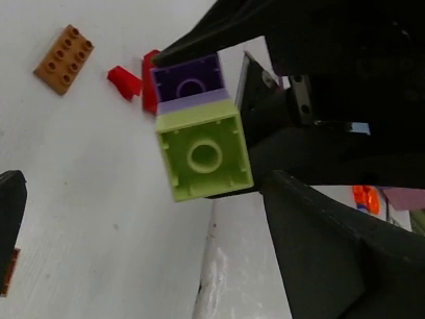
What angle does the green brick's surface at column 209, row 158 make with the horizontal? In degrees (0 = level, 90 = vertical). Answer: 62°
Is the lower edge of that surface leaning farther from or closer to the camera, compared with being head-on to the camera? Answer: farther
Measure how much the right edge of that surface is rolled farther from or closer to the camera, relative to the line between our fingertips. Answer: 5° closer
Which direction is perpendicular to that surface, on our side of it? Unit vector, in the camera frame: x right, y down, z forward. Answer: [0.03, 0.40, -0.92]
